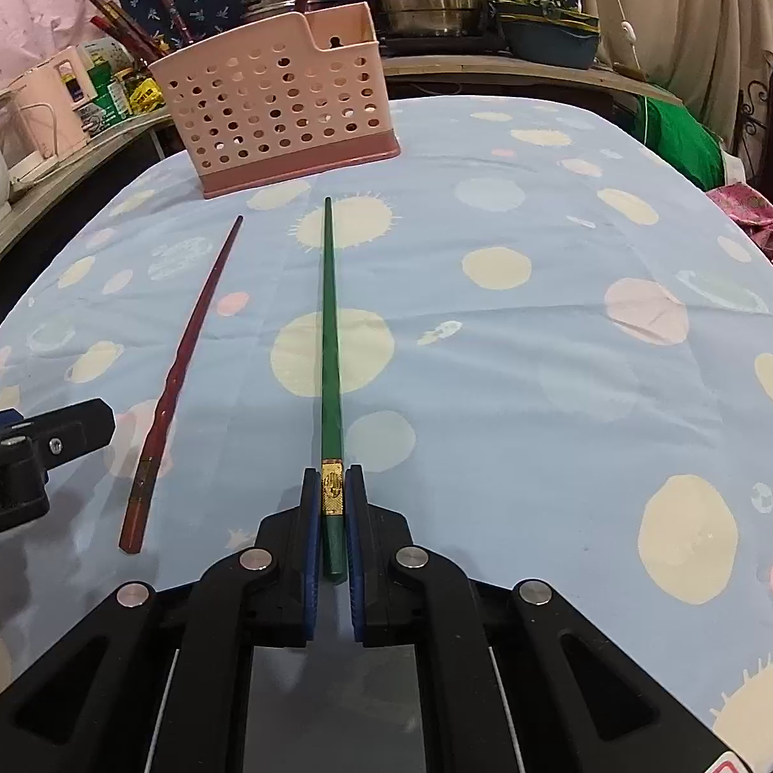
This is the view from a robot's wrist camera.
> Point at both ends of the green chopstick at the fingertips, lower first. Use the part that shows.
column 334, row 583 and column 327, row 198
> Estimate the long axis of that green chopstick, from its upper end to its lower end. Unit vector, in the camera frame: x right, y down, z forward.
[0.10, 0.76, -0.64]
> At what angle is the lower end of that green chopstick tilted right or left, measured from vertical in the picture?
Right by 1°.
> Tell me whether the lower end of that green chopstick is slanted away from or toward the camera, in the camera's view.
Toward.
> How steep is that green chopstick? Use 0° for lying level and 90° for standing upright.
2°.
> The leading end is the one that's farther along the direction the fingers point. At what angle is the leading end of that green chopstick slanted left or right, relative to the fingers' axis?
Left by 1°.
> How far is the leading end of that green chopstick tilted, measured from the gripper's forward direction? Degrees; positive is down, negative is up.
-34
